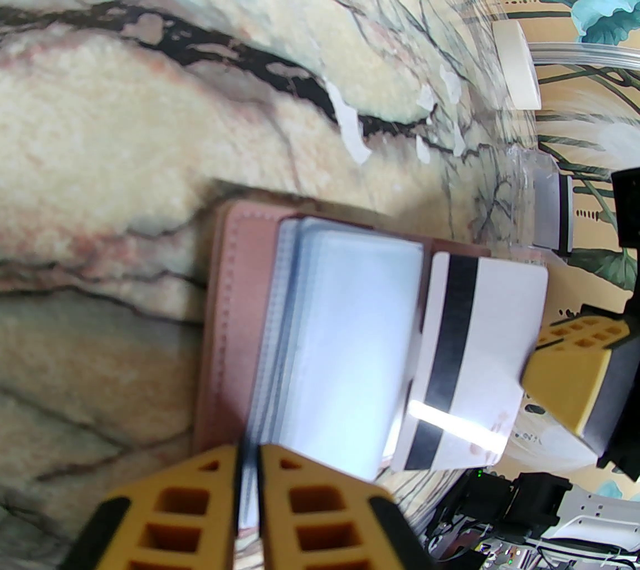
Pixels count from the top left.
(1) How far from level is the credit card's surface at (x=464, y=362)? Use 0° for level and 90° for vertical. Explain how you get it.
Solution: Normal (right, down, forward): x=-0.08, y=0.12, z=-0.99
Up: x=0.76, y=0.14, z=-0.64
Result: 54 degrees
